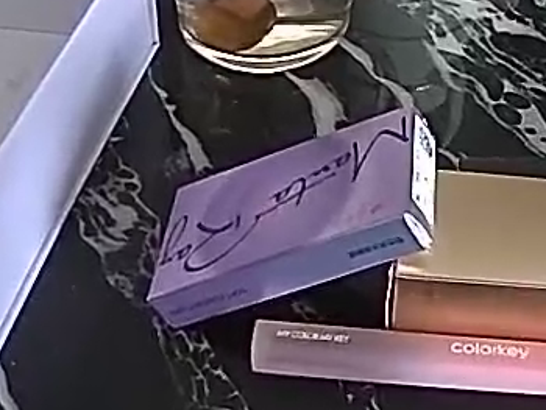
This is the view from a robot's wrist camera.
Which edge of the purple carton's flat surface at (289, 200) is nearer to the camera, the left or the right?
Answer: The right edge
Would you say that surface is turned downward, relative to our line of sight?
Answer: Nope
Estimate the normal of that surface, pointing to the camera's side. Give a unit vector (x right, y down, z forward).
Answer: [-0.51, -0.65, -0.56]
